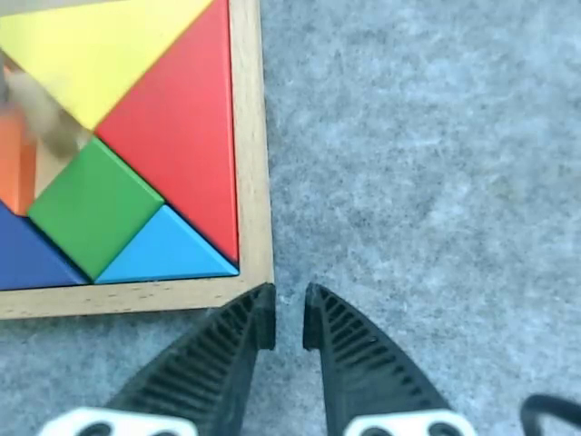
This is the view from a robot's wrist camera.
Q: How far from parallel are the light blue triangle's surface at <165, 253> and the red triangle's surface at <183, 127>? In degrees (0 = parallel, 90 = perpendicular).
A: 4°
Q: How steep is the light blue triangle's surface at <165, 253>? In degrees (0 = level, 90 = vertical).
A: 4°
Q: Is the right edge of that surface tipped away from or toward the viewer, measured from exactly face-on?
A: toward
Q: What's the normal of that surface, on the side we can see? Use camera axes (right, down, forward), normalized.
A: x=-0.10, y=-0.06, z=-0.99
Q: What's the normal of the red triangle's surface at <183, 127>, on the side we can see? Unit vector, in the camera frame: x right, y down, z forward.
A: x=-0.12, y=-0.13, z=-0.98
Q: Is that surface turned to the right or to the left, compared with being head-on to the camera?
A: left
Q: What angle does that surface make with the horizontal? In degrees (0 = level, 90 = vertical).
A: 0°
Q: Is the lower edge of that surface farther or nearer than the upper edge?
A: nearer
